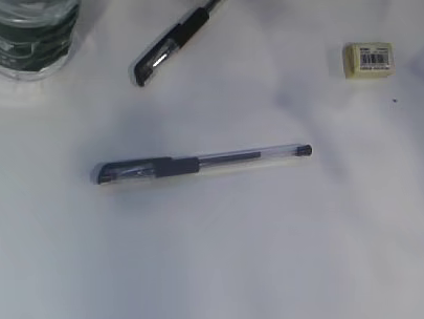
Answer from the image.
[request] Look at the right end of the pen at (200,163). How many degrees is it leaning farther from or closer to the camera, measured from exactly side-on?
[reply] 26 degrees farther from the camera
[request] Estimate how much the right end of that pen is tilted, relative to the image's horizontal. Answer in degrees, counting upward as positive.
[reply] 7
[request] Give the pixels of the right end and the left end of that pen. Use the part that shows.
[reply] (311,149) and (96,175)
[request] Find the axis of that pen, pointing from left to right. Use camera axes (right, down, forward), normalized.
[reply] x=0.89, y=-0.10, z=0.44
